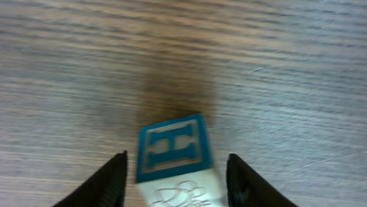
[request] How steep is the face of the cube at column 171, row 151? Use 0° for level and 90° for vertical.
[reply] 83 deg.
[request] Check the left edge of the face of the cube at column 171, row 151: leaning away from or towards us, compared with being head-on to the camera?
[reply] Away from us.
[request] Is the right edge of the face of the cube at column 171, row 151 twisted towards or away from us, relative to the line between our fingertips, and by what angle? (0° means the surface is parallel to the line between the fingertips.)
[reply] Towards us by 15 deg.
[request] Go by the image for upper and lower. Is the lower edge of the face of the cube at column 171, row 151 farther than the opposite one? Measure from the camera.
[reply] No.
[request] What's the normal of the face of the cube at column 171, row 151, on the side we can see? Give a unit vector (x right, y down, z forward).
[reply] [-0.25, -0.69, -0.68]
